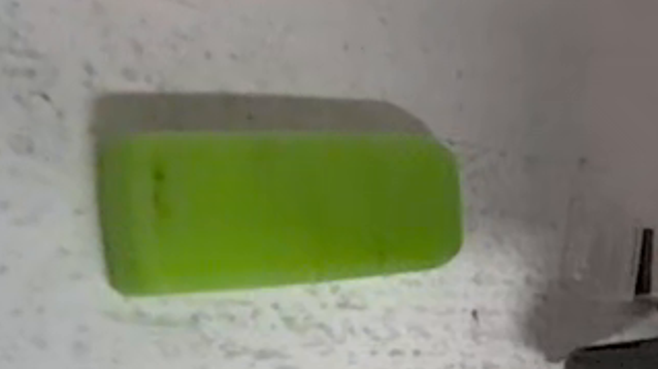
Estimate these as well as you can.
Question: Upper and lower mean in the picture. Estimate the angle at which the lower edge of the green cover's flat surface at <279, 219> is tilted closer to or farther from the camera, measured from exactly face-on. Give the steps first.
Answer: Normal (right, down, forward): x=0.71, y=-0.06, z=-0.70
Result: closer by 4 degrees

